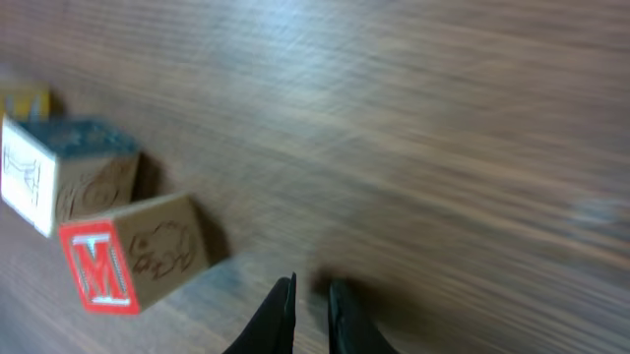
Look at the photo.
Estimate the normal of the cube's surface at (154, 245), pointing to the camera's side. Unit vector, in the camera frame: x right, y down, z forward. (0.91, -0.17, -0.38)
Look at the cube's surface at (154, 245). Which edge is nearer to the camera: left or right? left
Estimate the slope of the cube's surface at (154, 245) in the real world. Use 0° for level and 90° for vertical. 87 degrees
